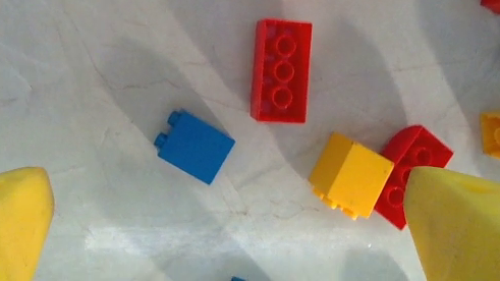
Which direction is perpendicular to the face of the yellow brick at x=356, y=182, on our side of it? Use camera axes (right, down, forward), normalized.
(0.20, 0.20, -0.96)
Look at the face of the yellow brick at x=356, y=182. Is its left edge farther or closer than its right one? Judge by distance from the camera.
Closer
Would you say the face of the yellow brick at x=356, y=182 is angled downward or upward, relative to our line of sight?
Downward
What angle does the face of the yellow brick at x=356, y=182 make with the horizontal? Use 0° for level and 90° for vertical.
2°
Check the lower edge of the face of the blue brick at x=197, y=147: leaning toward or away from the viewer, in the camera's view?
Away from the viewer
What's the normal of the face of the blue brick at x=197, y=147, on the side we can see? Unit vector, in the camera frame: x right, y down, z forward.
(0.22, 0.22, -0.95)
